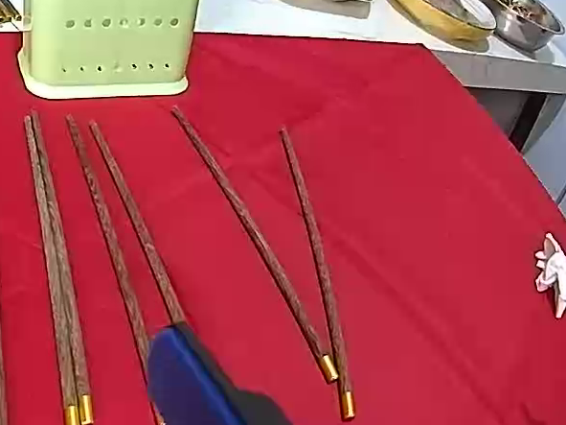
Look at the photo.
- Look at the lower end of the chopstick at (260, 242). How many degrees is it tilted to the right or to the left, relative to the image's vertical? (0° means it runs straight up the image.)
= 30° right
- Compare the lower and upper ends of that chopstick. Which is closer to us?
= lower
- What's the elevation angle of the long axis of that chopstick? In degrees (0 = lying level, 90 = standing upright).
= 0°
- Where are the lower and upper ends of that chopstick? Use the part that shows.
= (333, 383) and (174, 107)
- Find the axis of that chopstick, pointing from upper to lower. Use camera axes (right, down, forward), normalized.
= x=0.50, y=0.71, z=-0.50
